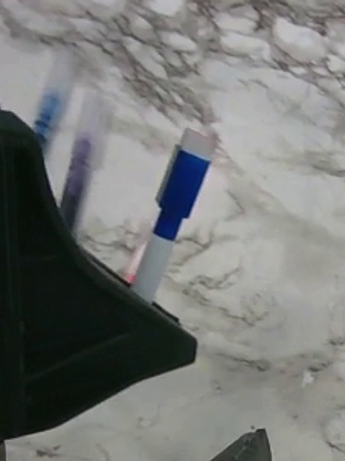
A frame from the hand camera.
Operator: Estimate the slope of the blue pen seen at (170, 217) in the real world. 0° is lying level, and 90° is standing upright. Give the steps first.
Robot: Ends: upper (201, 133); lower (141, 299)
Axis, lower to upper (right, down, forward): x=0.34, y=-0.89, z=-0.31
Up: x=-0.35, y=-0.36, z=-0.86
Result: 28°.
